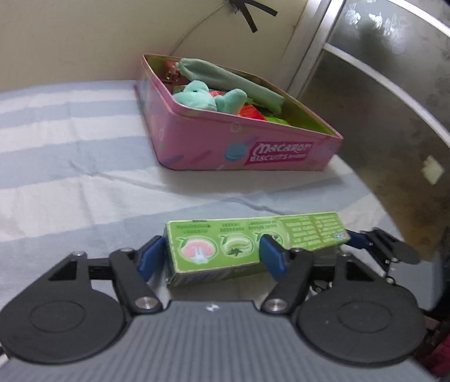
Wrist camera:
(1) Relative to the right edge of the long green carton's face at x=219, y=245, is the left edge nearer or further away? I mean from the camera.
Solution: nearer
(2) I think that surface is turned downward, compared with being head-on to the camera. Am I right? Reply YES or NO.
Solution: NO
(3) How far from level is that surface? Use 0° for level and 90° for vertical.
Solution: 8°
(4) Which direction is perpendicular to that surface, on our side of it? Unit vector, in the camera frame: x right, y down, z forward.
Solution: x=0.35, y=-0.59, z=-0.72
